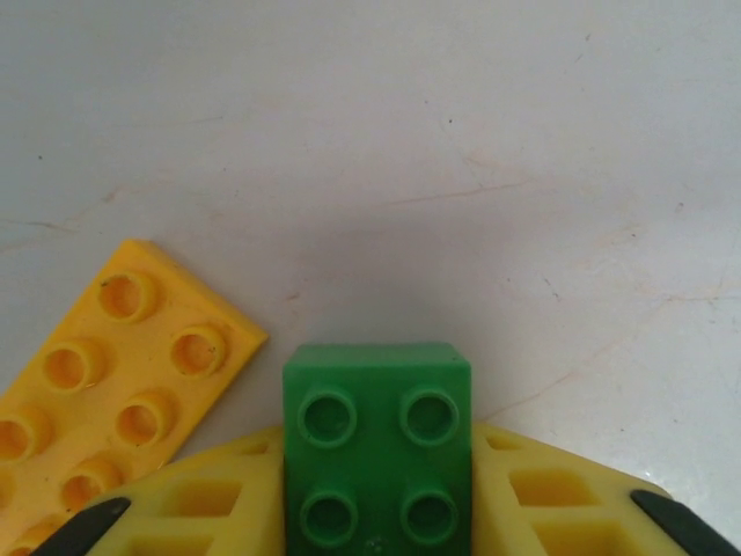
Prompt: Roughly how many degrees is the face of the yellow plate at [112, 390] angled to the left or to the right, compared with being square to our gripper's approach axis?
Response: To the right by 7°

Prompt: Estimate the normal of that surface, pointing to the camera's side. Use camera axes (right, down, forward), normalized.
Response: (0.09, 0.02, -1.00)

